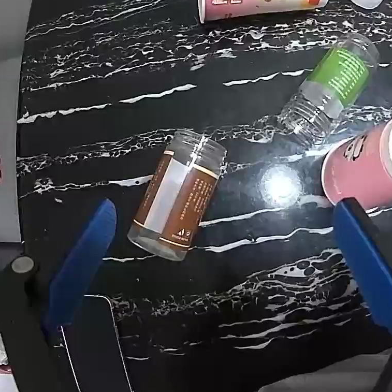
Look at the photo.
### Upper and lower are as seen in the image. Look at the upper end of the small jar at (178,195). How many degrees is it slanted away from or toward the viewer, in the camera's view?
1° away

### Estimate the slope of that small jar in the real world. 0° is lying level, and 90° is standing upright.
0°

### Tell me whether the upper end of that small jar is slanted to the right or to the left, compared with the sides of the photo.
Right

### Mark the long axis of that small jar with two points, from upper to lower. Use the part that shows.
(201,135) and (155,254)

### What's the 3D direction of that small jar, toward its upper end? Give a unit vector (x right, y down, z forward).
(0.35, -0.93, 0.04)

